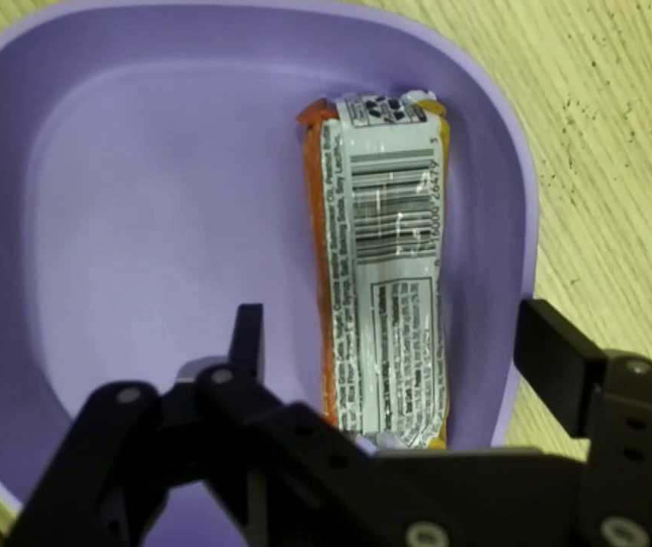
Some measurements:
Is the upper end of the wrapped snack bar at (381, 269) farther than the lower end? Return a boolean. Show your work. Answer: Ends: upper (378, 93); lower (384, 447)
Axis, lower to upper (right, down, forward): [-0.04, -0.97, -0.23]
Result: False
